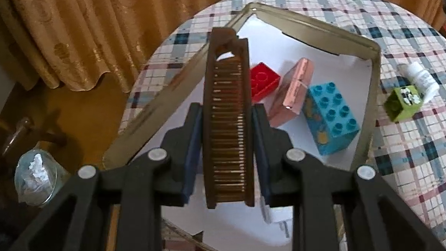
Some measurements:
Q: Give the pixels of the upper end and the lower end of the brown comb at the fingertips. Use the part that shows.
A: (228, 27) and (227, 208)
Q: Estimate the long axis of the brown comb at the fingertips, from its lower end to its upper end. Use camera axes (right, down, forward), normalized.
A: x=0.01, y=-0.97, z=0.24
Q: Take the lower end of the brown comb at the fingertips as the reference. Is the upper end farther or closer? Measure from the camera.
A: Farther
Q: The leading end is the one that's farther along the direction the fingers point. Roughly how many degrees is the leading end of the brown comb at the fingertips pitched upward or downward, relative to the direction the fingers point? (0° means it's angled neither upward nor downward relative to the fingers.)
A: Upward by 43°
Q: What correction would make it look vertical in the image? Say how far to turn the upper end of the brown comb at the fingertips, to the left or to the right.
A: 0°
